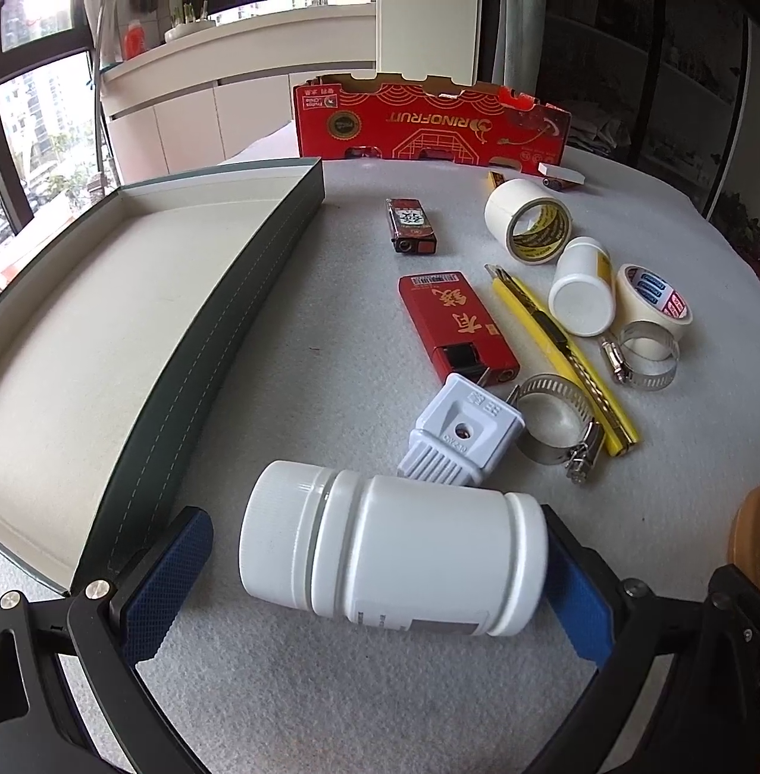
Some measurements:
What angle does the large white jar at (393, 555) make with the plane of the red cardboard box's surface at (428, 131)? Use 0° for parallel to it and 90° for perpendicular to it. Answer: 11°
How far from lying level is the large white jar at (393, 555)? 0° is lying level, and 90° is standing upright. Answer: 2°
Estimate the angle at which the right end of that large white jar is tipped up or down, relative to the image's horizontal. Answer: 9° down
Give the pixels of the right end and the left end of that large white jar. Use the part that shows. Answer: (547, 570) and (242, 522)
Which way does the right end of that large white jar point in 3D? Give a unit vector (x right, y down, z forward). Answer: (0.99, 0.13, -0.11)
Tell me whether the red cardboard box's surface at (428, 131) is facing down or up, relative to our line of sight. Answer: down
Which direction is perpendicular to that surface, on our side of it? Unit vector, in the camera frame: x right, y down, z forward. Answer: (0.02, 0.81, -0.59)
